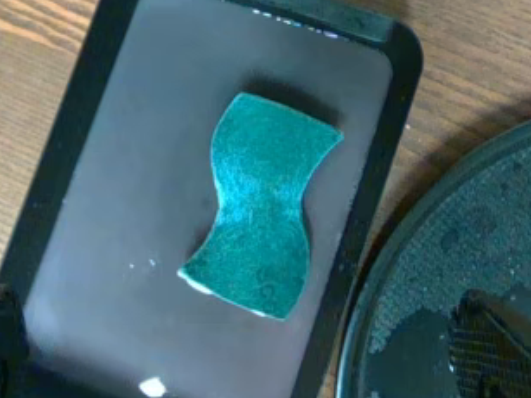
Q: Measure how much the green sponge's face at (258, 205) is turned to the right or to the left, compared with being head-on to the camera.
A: Right by 1°.
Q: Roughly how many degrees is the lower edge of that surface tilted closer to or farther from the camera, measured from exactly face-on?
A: Farther by 3°.
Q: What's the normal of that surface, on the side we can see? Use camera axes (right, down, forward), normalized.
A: [0.03, 0.03, -1.00]
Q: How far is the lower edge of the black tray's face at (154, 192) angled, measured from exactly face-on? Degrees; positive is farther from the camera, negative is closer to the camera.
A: 1
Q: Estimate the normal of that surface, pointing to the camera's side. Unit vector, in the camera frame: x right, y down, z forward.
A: [0.00, 0.02, -1.00]
